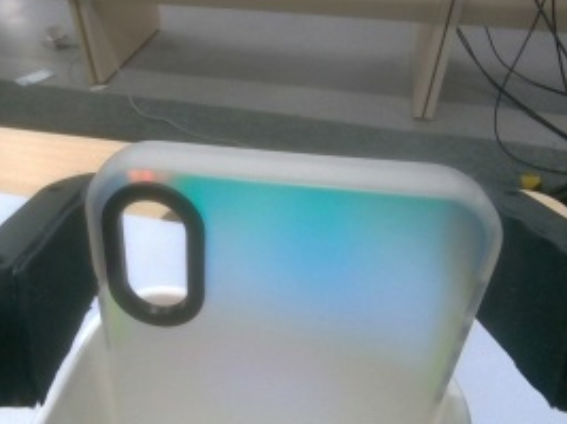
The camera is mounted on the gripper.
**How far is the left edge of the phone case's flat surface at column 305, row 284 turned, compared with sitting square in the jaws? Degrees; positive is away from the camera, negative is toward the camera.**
5

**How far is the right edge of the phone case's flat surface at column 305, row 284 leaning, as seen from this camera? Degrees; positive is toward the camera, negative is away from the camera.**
-4

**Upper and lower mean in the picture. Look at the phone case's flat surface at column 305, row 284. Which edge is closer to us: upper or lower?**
The upper edge

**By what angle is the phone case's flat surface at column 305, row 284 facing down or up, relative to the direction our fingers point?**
7 degrees down

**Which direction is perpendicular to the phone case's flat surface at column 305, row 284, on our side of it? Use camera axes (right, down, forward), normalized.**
[0.02, 0.49, -0.87]

